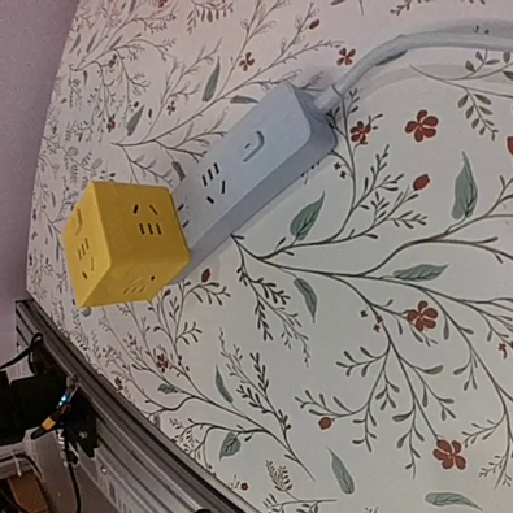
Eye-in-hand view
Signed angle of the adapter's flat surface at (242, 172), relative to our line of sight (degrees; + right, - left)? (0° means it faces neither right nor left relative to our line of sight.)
-46
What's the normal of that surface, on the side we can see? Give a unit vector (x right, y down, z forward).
x=-0.69, y=0.03, z=-0.72
